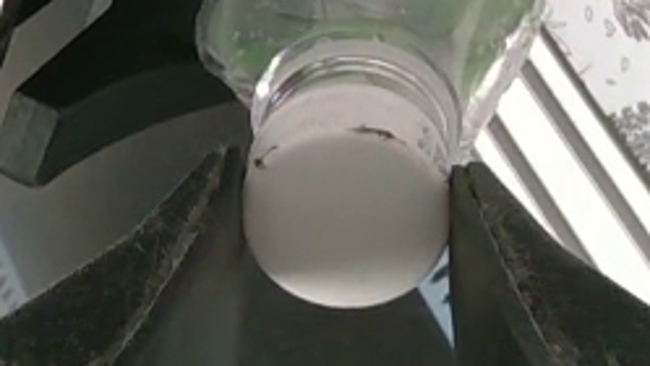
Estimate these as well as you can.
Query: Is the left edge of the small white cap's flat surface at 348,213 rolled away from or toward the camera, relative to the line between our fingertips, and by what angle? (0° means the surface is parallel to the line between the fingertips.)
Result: toward the camera by 1°
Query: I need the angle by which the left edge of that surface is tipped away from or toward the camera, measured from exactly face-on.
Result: 0°
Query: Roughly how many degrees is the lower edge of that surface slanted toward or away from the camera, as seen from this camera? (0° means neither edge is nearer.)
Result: away from the camera by 33°
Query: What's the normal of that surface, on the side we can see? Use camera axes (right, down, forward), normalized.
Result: x=-0.02, y=0.52, z=-0.85
